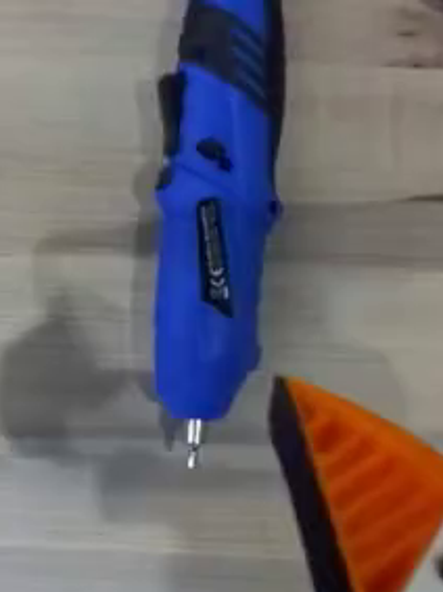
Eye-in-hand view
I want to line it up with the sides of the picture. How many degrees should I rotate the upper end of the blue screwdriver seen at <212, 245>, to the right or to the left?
turn it to the left by 5 deg
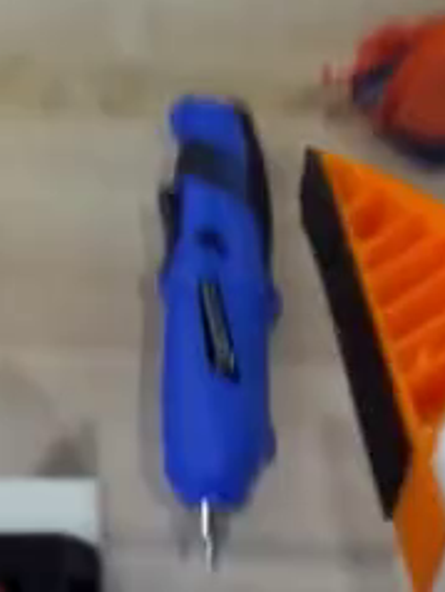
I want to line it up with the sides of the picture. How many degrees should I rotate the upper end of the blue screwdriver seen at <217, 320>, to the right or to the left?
turn it to the left by 1 deg
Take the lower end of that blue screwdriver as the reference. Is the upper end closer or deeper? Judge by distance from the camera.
deeper
